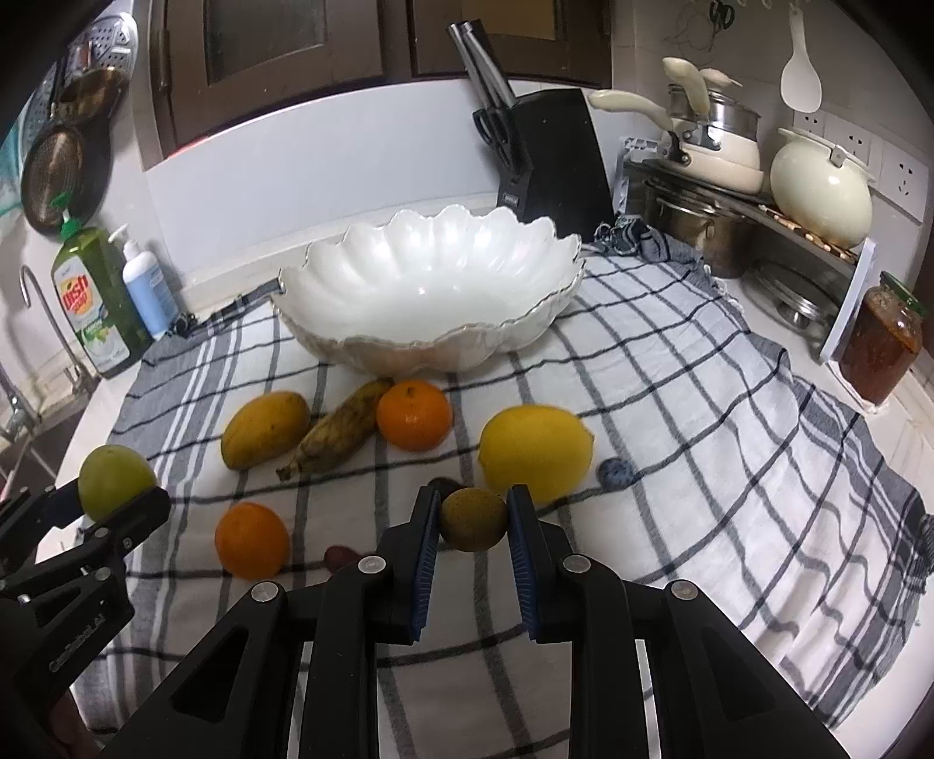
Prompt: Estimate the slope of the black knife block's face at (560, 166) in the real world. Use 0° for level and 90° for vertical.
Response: 89°

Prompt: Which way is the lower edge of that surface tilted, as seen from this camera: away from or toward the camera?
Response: away

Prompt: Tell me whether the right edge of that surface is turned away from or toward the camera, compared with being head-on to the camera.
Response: away

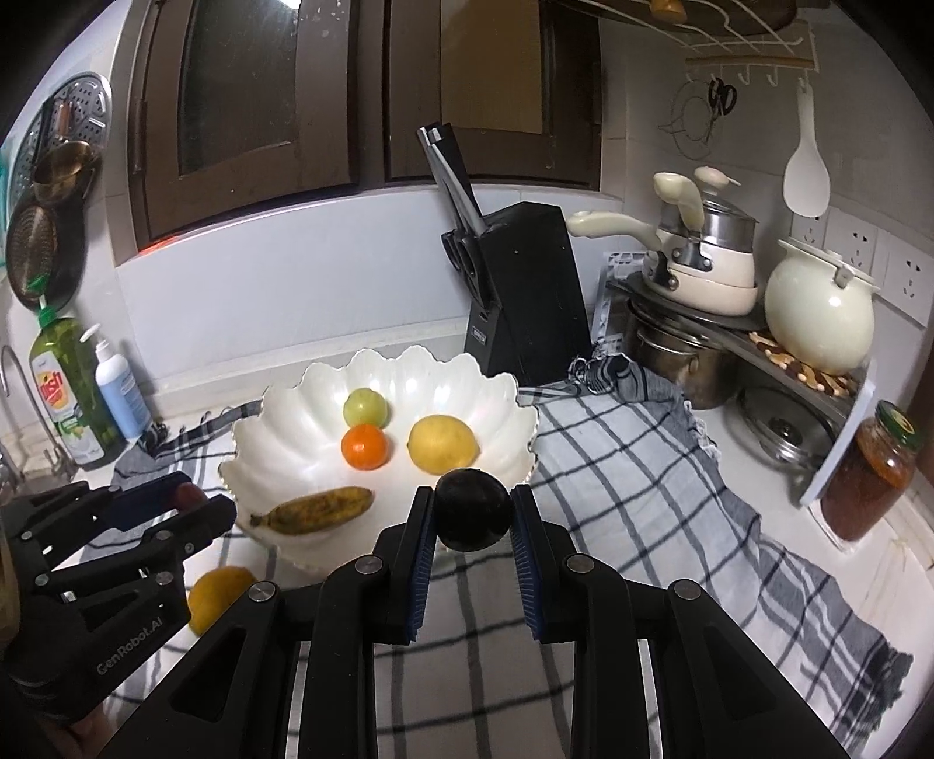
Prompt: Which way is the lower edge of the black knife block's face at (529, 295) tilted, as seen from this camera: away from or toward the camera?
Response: away

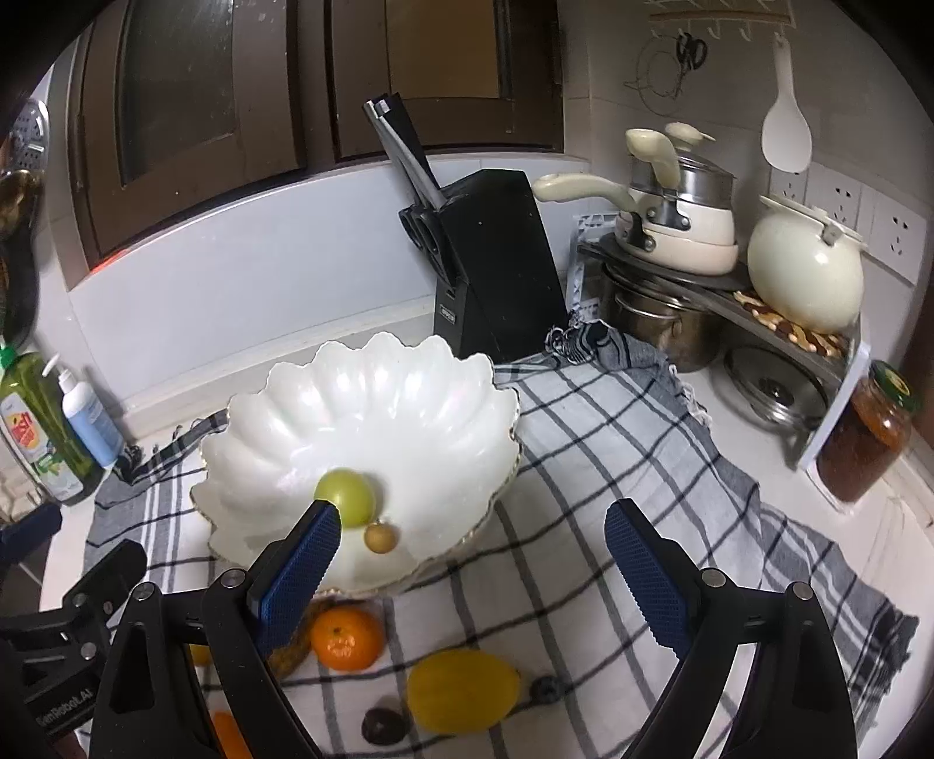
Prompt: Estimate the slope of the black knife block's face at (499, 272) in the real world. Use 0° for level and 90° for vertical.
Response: 89°

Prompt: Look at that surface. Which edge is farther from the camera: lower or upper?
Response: lower

